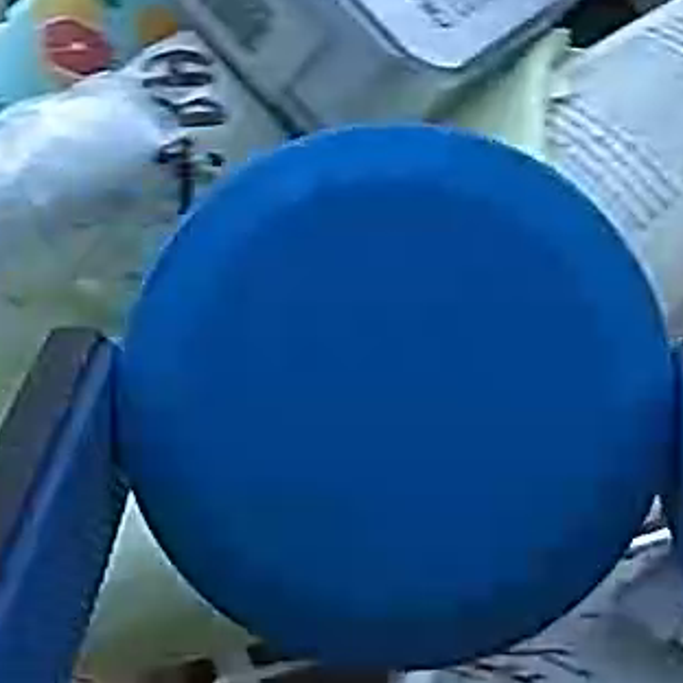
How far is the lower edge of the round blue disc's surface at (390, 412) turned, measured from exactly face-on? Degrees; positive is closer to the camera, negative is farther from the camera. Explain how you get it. Normal (right, down, forward): [-0.06, -0.01, -1.00]
Result: -3
